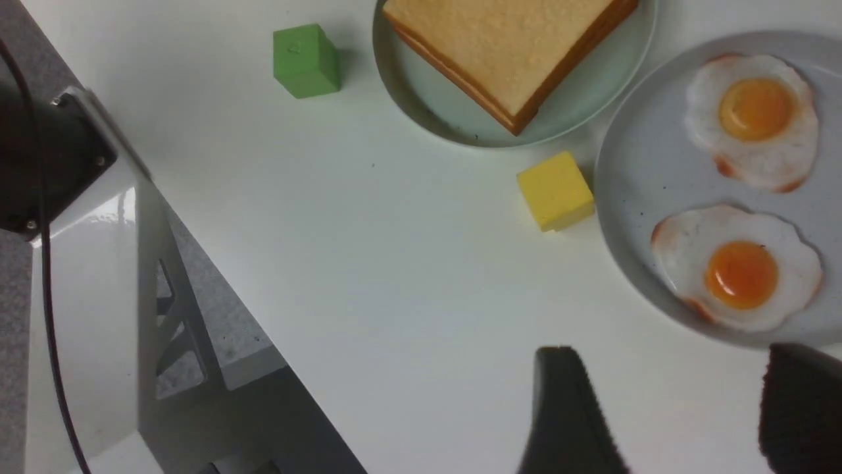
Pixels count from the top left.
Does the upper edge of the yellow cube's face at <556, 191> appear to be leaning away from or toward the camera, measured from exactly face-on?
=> Away from the camera.
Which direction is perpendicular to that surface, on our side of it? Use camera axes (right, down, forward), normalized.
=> (-0.29, -0.19, -0.94)
